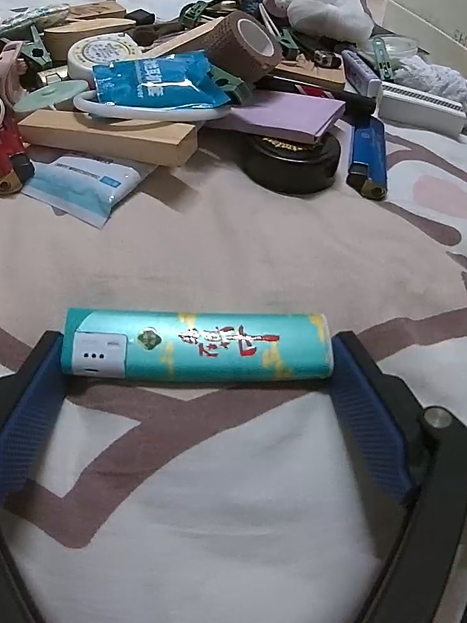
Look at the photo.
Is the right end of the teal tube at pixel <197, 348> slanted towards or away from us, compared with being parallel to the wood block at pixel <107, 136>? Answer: away
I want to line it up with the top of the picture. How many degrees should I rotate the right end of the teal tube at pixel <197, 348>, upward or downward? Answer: 0 degrees
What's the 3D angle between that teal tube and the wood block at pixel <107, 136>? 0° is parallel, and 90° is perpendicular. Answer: 27 degrees
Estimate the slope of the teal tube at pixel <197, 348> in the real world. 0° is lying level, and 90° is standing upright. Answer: 0 degrees
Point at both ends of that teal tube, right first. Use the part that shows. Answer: <332, 344> and <62, 344>
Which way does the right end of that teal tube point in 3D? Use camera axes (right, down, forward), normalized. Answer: x=0.99, y=-0.01, z=0.13
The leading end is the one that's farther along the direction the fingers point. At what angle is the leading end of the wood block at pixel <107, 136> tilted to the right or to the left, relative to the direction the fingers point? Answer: left by 65 degrees
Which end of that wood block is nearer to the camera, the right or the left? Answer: right
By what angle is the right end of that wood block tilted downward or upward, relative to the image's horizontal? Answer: down by 10 degrees
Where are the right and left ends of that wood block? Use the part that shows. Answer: <196, 153> and <19, 123>
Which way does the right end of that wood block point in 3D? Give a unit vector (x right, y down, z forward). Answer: x=0.93, y=0.32, z=-0.21
